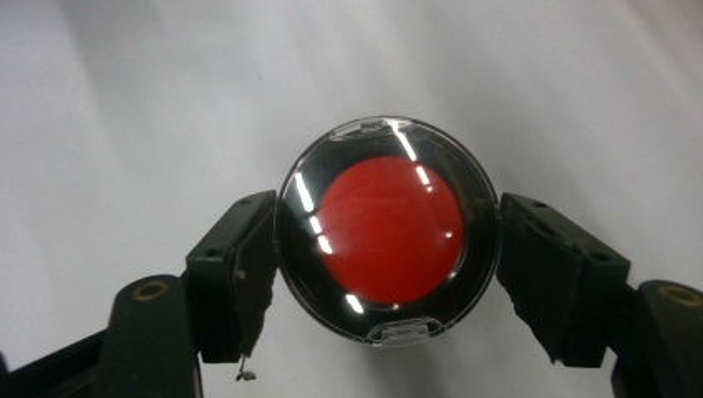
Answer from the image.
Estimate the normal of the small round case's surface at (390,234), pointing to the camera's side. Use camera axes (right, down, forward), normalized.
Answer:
(-0.03, -0.07, -1.00)
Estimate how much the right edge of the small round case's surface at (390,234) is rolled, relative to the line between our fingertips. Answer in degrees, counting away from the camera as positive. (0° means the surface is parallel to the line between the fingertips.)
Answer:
-2
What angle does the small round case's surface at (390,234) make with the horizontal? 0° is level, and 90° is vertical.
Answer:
6 degrees.
